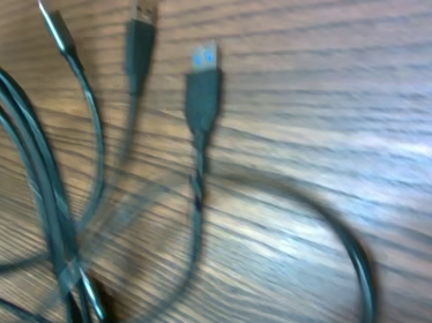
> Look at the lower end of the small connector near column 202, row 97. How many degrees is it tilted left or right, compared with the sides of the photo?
4° left.
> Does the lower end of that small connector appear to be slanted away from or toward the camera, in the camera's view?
Toward the camera.
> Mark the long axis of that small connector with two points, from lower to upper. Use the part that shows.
column 199, row 149 and column 206, row 42
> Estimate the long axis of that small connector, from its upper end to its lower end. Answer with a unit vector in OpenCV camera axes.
(-0.05, 0.98, -0.17)
